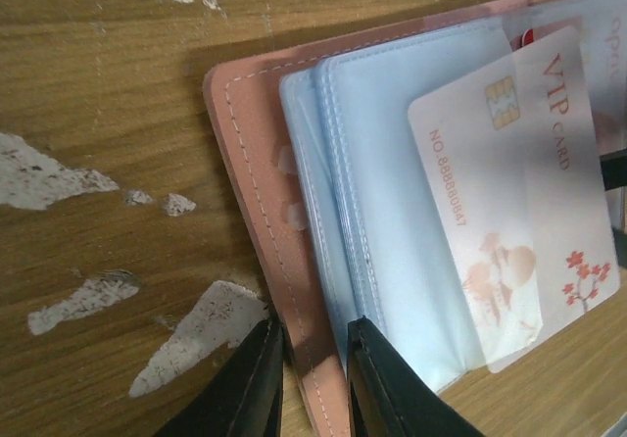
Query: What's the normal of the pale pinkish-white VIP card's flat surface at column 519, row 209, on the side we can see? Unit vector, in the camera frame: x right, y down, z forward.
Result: x=0.31, y=0.24, z=-0.92
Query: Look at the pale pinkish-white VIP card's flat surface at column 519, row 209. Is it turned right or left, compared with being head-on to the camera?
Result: Right.
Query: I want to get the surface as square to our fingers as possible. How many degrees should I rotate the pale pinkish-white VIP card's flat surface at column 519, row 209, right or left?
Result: Turn it 18 degrees left.
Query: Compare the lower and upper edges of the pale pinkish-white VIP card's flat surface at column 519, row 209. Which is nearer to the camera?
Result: Upper.
